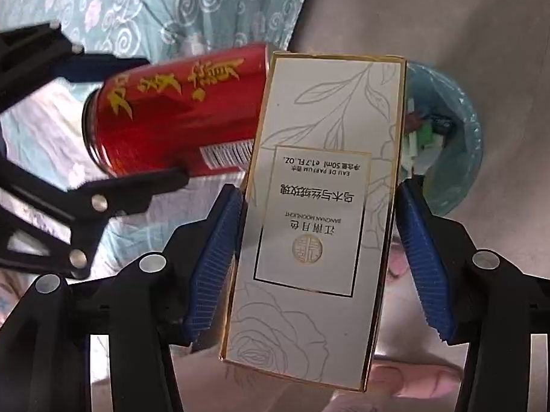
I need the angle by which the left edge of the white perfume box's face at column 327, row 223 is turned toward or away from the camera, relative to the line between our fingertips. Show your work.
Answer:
Normal (right, down, forward): [-0.35, -0.08, -0.93]
Line between the fingertips: [0.99, 0.02, -0.11]
Result: 14 deg away.
